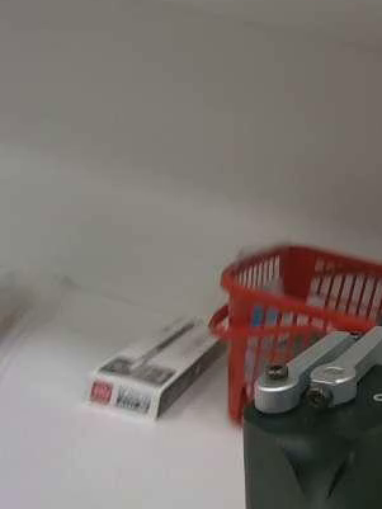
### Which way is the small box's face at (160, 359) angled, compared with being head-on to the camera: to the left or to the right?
to the right

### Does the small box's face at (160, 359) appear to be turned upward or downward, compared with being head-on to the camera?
upward

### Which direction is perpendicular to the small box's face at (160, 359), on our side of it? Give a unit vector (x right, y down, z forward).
(0.16, -0.95, -0.28)

